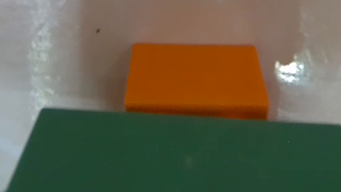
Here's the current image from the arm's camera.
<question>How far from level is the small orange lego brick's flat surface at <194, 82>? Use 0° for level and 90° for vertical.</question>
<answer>87°</answer>
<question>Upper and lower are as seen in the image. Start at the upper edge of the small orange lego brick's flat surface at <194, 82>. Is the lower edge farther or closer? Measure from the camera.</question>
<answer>closer</answer>
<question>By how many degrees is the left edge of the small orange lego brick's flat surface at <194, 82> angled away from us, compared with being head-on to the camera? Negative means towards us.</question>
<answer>-5</answer>
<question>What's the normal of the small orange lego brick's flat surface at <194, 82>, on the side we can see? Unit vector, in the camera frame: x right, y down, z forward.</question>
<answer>[0.02, -0.78, -0.63]</answer>
